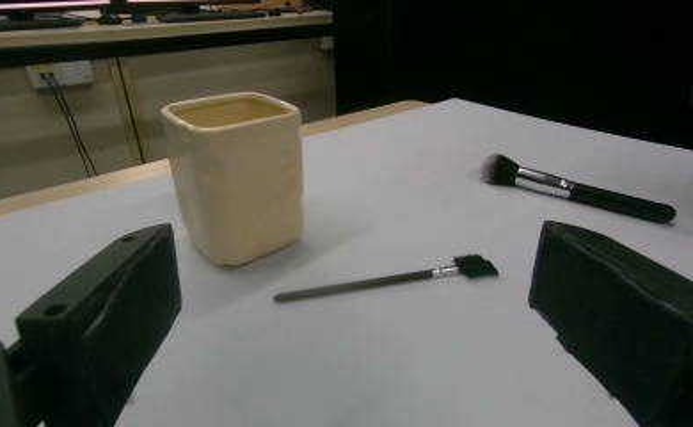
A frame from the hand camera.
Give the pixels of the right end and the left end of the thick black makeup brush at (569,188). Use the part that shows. (674,218) and (485,164)
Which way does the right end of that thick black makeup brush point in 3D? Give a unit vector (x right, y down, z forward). [0.83, 0.35, -0.43]
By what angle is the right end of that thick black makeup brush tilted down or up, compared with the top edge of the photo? 16° down
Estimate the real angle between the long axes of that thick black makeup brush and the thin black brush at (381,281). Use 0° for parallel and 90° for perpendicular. 50°
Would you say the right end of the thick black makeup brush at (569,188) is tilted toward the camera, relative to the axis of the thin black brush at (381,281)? yes
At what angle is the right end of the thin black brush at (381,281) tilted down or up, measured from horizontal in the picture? 10° up
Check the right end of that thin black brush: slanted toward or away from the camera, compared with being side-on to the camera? away from the camera
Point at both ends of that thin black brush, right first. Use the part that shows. (495,262) and (274,300)
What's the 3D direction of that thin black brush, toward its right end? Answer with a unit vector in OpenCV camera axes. [0.96, -0.13, 0.24]
